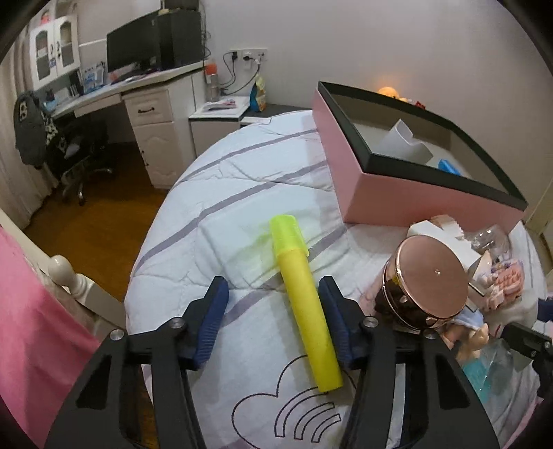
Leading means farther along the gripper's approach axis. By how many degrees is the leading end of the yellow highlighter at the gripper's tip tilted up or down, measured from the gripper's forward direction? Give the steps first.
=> Ends: upper (280,214); lower (330,390)
Axis, lower to upper (right, down, forward): [-0.22, -0.79, 0.57]
Fingers: [-0.03, -0.25, 0.97]
Result: 39° up
